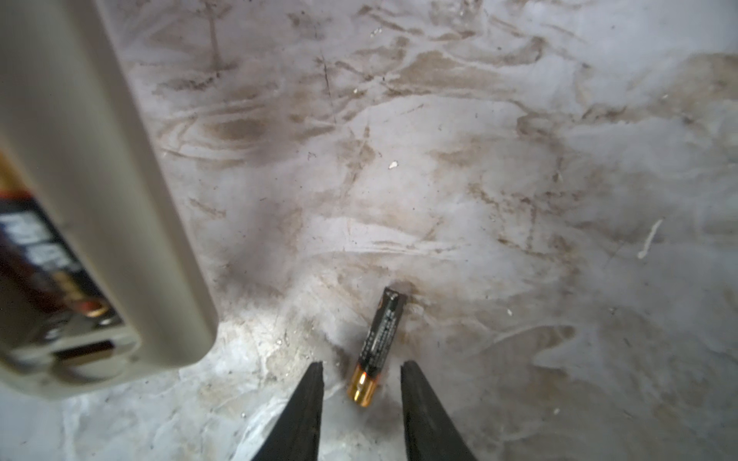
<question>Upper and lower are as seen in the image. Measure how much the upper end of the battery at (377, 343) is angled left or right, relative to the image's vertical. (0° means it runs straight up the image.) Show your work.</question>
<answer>Ends: upper (396, 290); lower (356, 403)
Result: Right by 19°.</answer>
